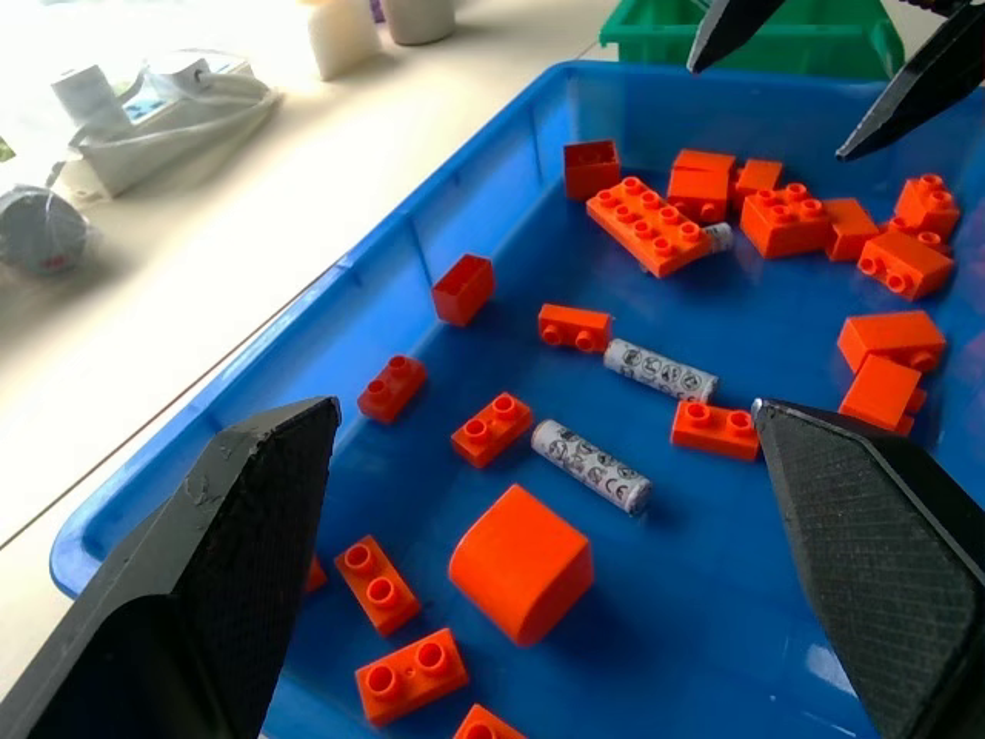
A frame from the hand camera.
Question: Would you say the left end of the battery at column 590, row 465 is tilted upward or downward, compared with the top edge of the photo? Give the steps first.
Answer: Ends: left column 535, row 428; right column 647, row 503
Result: upward

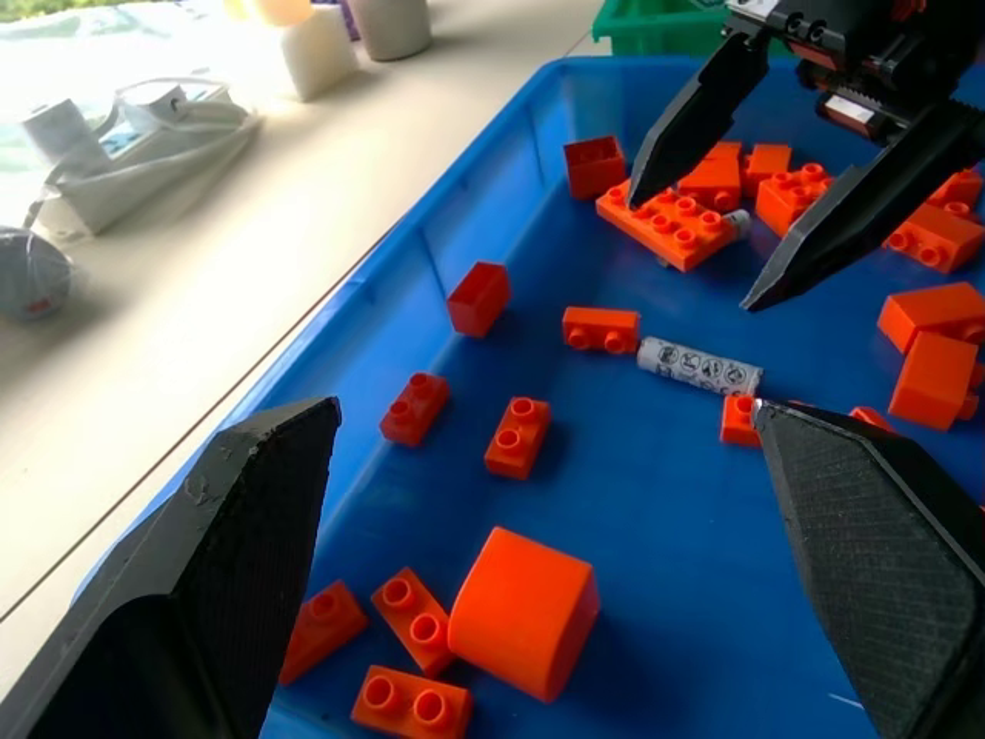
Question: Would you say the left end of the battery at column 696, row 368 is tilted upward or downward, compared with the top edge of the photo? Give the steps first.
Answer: Ends: left column 638, row 350; right column 758, row 386
Result: upward

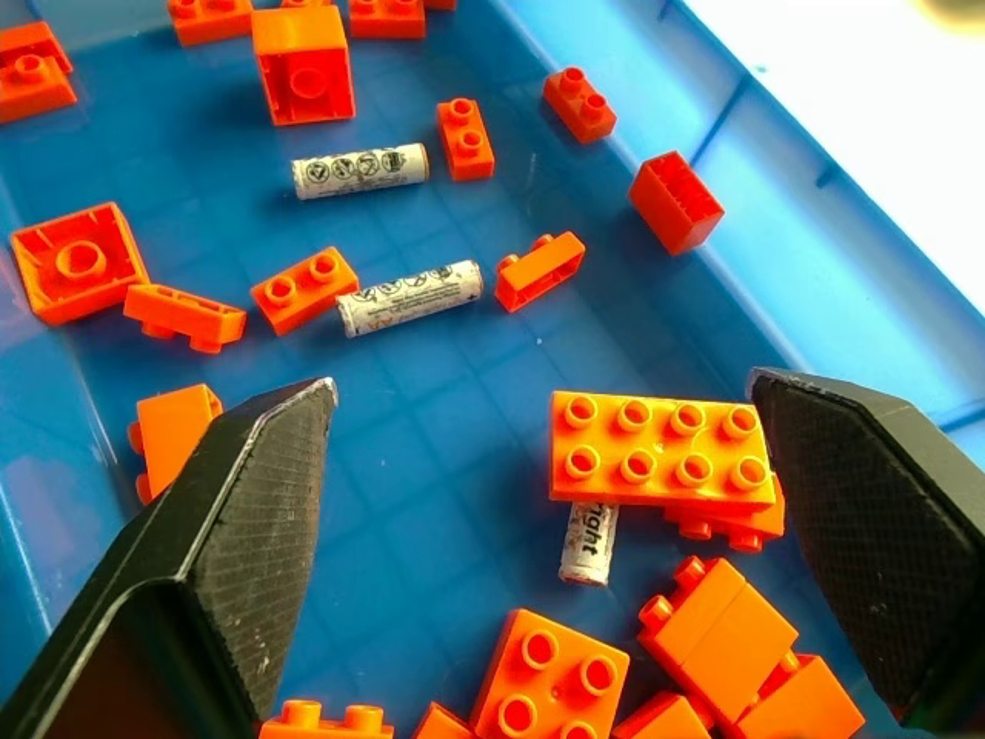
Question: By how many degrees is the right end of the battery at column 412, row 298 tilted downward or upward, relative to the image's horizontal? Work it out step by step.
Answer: Ends: right column 482, row 277; left column 341, row 320
Result: upward by 17 degrees

